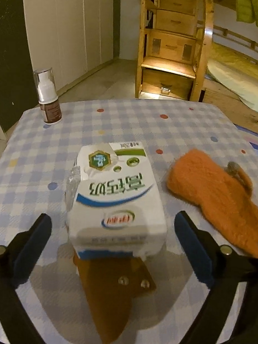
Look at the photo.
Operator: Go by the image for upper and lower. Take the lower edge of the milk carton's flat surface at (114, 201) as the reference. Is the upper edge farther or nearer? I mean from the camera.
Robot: Farther
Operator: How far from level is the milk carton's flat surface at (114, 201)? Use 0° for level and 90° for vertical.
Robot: 9°
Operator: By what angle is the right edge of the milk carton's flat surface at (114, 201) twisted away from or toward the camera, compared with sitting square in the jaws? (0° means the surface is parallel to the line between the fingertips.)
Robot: 3° toward
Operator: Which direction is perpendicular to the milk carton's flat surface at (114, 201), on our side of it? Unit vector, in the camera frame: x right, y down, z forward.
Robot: x=0.02, y=-0.76, z=-0.65
